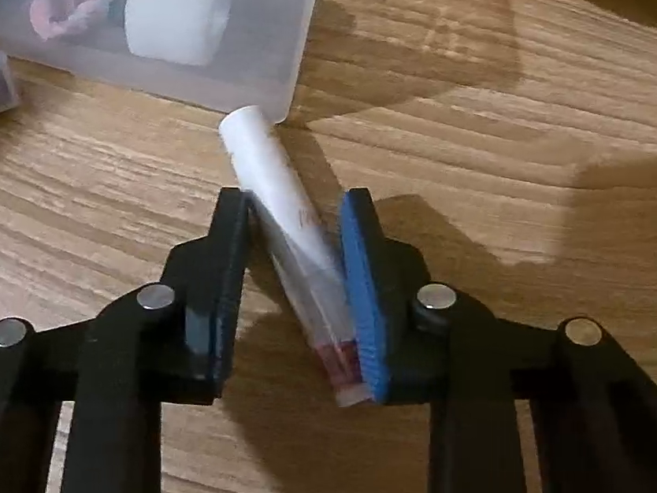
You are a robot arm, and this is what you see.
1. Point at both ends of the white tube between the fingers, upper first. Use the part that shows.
(242,107) and (360,401)
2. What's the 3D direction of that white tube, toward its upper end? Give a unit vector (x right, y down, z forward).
[-0.38, -0.89, 0.26]
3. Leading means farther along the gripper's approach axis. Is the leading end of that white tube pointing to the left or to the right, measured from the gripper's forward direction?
To the left.
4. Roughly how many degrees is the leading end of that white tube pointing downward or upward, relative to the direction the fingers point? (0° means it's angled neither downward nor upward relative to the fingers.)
39 degrees upward.
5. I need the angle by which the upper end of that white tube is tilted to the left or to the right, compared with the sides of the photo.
22 degrees to the left.
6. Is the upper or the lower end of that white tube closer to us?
The lower end.
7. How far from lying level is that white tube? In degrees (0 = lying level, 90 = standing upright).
1 degree.
